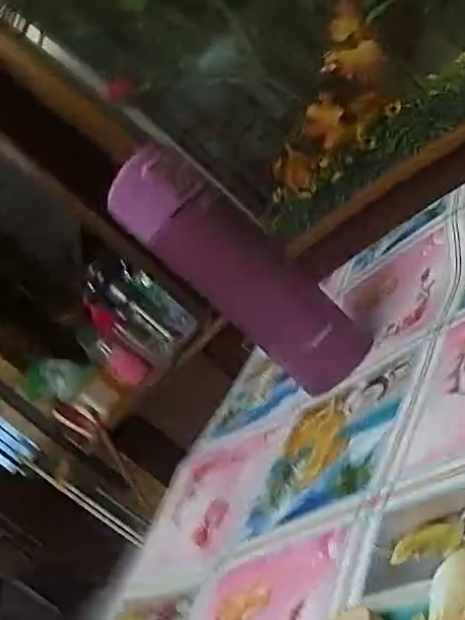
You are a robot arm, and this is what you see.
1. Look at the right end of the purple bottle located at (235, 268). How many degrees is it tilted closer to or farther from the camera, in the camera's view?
6 degrees farther
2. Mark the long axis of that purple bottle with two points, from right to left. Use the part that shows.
(344, 378) and (125, 162)
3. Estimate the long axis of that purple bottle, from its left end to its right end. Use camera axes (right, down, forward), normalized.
[0.70, 0.70, 0.14]
